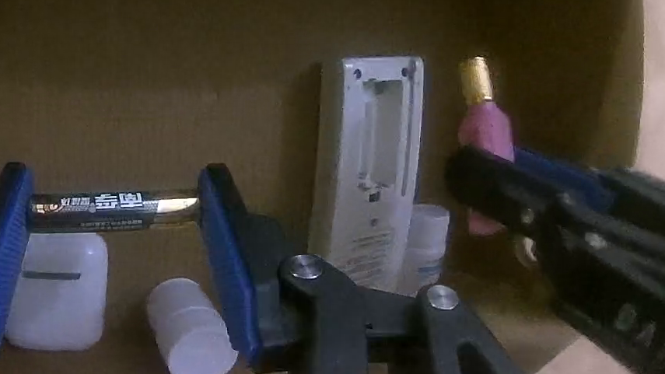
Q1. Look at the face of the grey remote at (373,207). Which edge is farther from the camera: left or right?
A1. right

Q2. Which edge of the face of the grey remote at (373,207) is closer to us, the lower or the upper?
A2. upper

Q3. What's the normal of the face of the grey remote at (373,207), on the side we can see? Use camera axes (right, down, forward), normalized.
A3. x=0.51, y=0.25, z=-0.82

